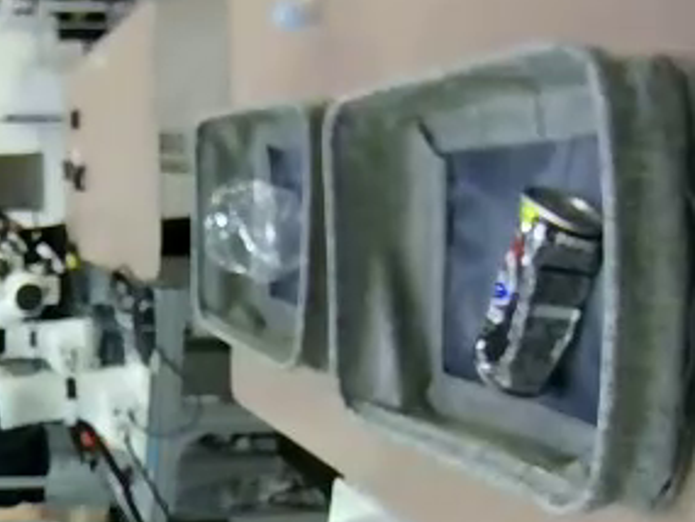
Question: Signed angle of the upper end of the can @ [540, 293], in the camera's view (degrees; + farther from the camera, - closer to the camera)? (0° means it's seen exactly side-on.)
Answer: -22

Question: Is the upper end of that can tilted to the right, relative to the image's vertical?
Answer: yep

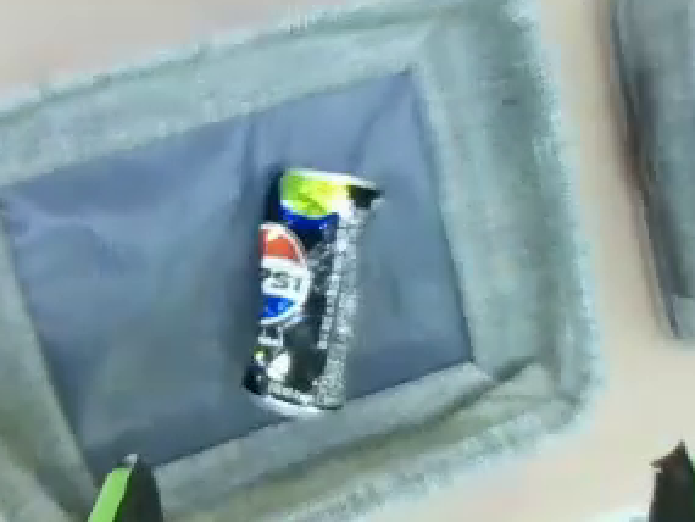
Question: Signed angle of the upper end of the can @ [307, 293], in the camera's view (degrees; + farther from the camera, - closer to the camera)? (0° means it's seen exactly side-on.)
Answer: -11

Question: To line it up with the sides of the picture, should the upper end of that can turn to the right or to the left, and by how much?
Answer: turn it to the left by 6 deg

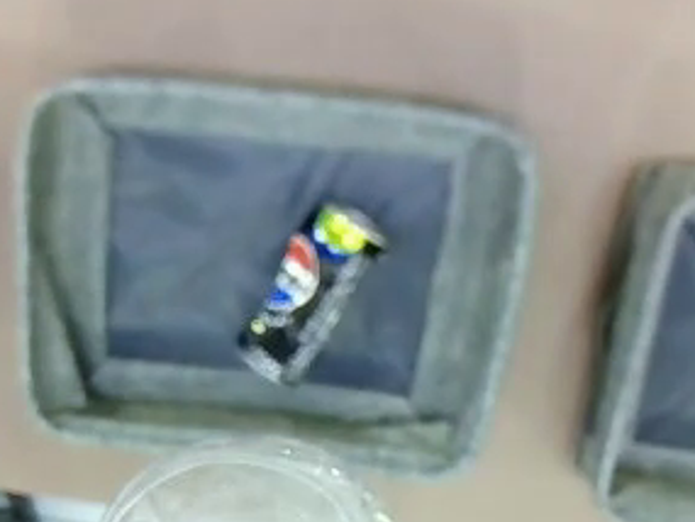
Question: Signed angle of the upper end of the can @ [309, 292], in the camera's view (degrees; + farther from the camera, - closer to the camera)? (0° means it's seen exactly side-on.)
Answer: -15

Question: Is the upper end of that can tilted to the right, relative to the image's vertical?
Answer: yep

